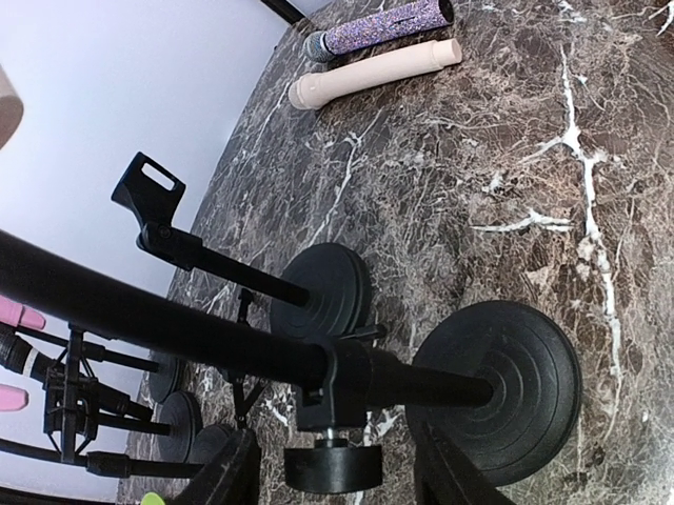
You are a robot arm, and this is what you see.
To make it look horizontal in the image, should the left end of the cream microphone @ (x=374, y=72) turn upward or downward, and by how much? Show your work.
Ends: left (x=289, y=99); right (x=461, y=50)
Result: turn it up by 16 degrees
